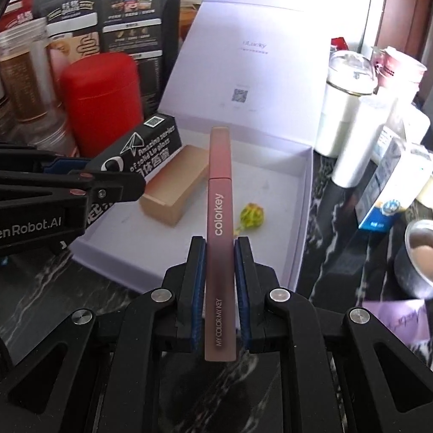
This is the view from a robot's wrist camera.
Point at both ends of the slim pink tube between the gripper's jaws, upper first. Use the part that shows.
x=218, y=127 and x=221, y=361
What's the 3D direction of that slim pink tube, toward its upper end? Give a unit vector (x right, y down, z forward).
x=0.00, y=-0.92, z=0.39
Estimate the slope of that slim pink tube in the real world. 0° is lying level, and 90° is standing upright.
15°.
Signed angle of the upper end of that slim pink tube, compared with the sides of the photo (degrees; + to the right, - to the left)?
-1
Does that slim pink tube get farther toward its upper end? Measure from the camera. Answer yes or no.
Yes.
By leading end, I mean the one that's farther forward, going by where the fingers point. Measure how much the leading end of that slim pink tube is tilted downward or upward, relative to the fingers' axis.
43° up.
